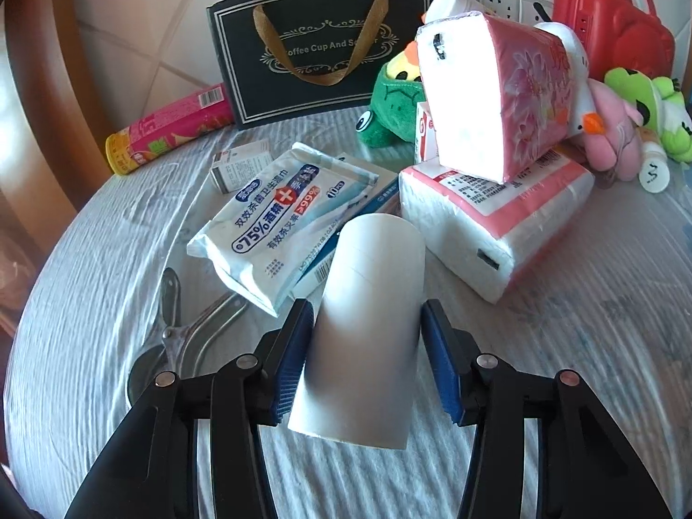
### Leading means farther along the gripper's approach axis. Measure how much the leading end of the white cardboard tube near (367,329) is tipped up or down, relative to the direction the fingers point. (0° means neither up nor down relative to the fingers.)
34 deg up

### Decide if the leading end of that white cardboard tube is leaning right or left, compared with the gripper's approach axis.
right

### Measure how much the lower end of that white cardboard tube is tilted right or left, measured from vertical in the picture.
9 deg left

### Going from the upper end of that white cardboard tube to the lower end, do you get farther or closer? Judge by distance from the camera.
closer

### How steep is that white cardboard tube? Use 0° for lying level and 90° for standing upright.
2 deg

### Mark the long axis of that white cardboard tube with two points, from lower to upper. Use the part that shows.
(348,443) and (384,213)

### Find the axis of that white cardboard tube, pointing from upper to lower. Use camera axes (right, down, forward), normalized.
[-0.19, 0.81, -0.56]

